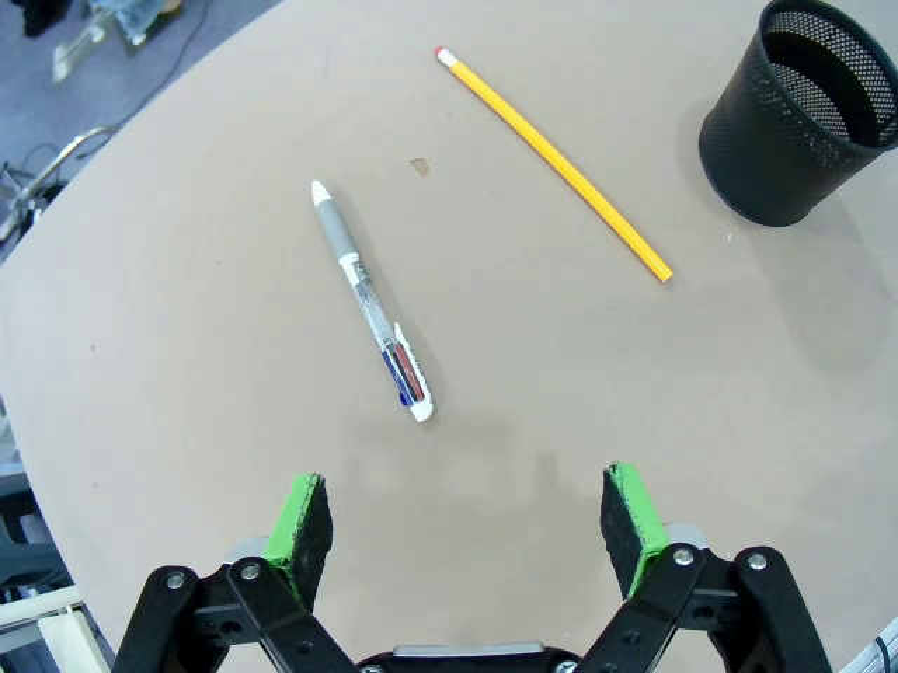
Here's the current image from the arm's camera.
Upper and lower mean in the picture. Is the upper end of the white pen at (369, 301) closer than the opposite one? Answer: no
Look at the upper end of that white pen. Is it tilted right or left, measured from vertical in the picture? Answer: left
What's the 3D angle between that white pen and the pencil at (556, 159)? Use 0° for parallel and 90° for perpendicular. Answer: 12°
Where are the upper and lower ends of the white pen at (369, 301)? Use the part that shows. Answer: (313, 181) and (428, 419)
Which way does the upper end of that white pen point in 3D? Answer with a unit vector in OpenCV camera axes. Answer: (-0.46, -0.88, 0.16)
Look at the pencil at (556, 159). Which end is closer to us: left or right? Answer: the right end
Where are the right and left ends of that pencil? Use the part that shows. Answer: (668, 279) and (435, 49)
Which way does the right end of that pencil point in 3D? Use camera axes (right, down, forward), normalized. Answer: (0.62, 0.76, -0.18)
